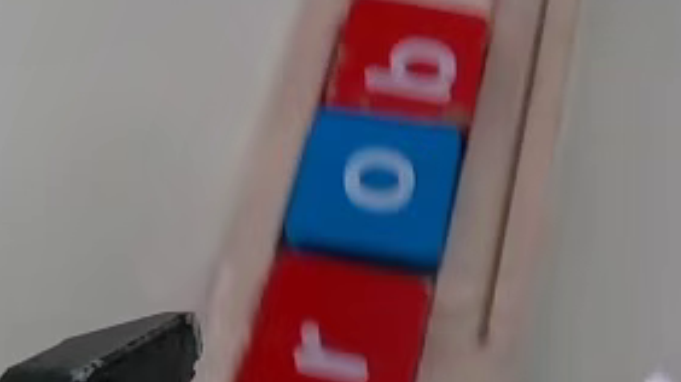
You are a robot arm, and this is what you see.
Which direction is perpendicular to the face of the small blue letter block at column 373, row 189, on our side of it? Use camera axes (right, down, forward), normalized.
x=-0.03, y=-0.51, z=-0.86
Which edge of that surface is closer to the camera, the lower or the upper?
Lower
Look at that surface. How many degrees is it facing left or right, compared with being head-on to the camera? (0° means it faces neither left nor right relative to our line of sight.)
0°
